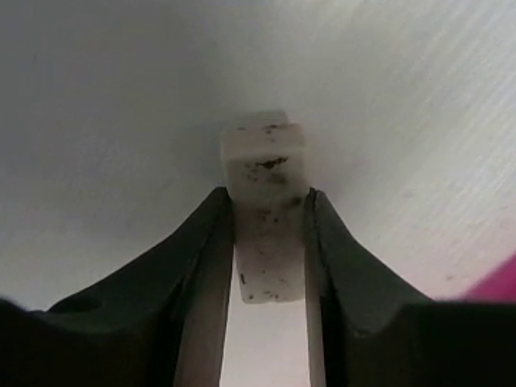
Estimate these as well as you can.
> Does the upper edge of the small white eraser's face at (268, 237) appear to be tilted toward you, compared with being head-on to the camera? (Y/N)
Y
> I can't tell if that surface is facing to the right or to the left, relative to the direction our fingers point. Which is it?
To the right
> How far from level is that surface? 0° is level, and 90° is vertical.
0°
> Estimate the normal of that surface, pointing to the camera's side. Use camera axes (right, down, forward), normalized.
(0.09, 0.54, -0.84)
